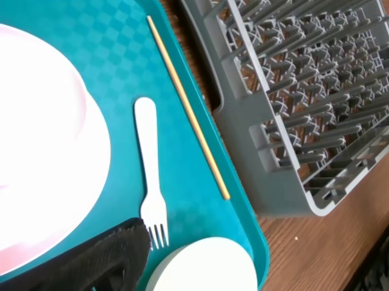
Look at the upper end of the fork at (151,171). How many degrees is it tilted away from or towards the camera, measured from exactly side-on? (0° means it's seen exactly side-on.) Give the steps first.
Ends: upper (144,97); lower (158,248)
Axis, lower to upper (right, down, forward): [-0.11, -0.99, 0.10]
Result: 2° away
